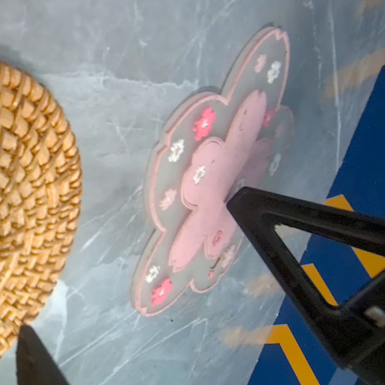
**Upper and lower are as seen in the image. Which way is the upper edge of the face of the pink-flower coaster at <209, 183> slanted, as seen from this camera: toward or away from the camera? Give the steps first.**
Normal (right, down, forward): [0.86, 0.37, -0.36]
Result: Toward

